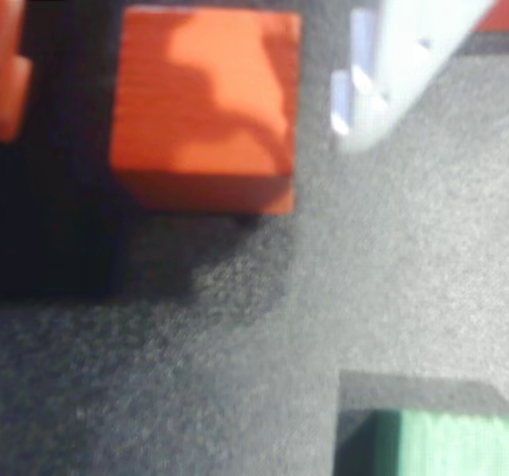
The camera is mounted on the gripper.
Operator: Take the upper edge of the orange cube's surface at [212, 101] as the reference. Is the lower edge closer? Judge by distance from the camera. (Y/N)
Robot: Y
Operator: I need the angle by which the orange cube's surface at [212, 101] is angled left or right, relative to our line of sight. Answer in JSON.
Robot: {"direction": "left", "degrees": 5}
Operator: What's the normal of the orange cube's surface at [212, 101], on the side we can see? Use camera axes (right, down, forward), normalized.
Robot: x=-0.03, y=-0.18, z=-0.98
